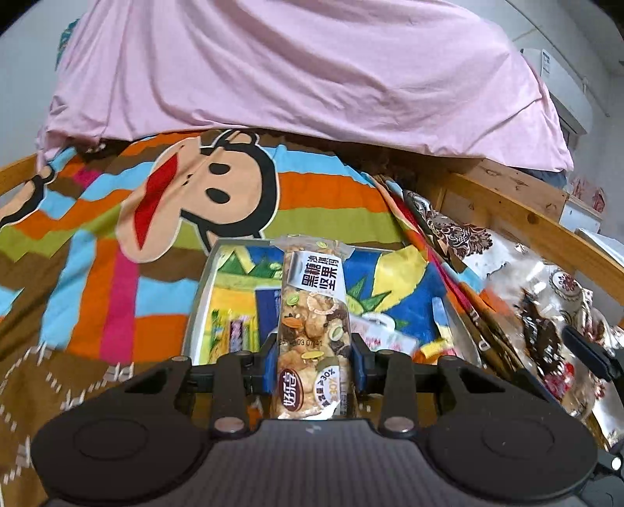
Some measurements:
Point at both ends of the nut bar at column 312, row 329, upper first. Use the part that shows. column 311, row 237 and column 313, row 420
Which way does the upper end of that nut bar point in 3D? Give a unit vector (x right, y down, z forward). [-0.01, -0.67, 0.74]
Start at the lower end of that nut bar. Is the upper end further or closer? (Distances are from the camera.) further
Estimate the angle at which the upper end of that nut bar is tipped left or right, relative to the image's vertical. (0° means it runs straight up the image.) left by 1 degree
